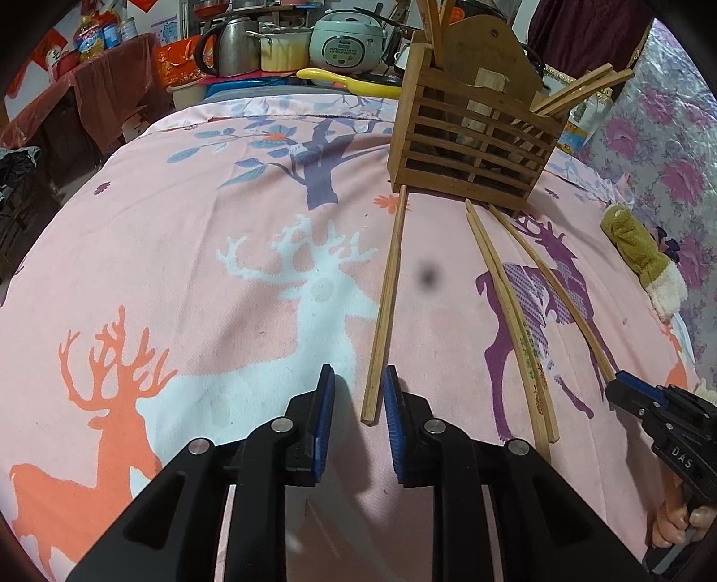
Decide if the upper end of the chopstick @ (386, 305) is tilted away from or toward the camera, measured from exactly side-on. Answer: away
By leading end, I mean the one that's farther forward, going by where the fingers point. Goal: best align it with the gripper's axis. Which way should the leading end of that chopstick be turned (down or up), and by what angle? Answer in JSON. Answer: {"turn": "down", "degrees": 39}
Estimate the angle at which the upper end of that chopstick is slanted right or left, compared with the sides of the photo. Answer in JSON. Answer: {"direction": "right", "degrees": 9}
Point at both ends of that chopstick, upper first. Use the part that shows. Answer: (403, 185) and (366, 424)
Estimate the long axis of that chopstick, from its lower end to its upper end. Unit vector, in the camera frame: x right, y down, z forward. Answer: x=0.19, y=-0.77, z=0.61
